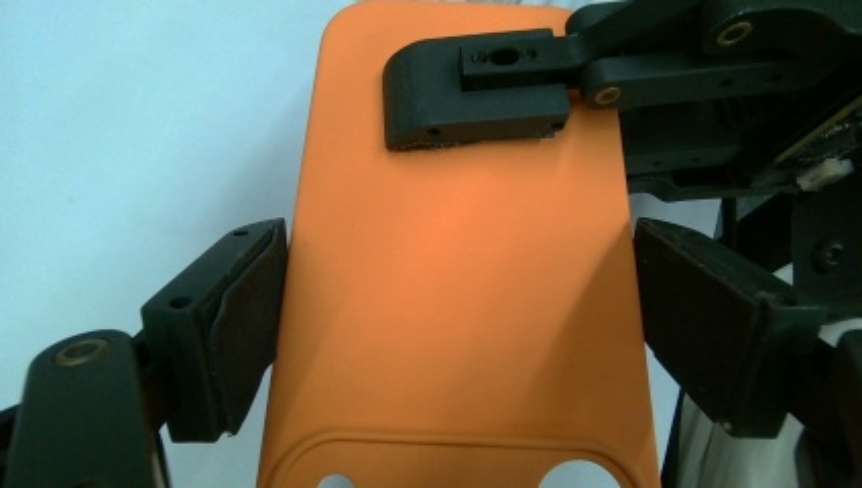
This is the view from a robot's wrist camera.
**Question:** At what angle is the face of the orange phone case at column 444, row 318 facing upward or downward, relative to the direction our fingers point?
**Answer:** 36° up

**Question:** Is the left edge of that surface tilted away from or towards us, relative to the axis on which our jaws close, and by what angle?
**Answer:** 1° towards

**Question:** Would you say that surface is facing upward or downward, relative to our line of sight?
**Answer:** Up

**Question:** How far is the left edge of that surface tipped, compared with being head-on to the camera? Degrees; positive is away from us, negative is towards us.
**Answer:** -2

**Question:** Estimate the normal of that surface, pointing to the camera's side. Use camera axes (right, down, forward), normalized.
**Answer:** x=0.01, y=-0.32, z=-0.95

